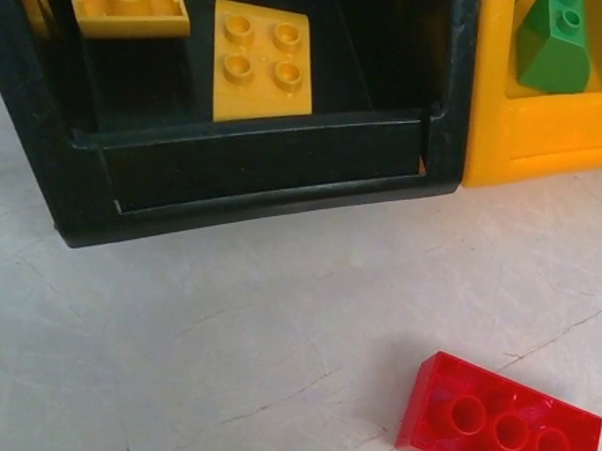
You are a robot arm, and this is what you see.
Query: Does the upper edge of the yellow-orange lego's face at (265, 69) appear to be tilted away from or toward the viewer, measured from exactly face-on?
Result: Away
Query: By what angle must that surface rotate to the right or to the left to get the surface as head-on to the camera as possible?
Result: Turn it 6 deg left
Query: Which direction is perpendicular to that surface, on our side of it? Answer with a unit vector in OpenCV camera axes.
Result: x=0.11, y=-0.38, z=-0.92
